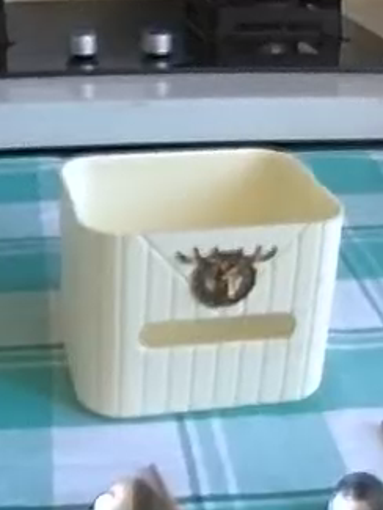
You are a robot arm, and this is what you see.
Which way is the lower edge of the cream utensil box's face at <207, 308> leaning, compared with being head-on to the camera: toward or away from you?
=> away
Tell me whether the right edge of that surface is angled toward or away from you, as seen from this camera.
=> away
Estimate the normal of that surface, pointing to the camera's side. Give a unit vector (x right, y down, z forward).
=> [0.24, 0.44, -0.87]
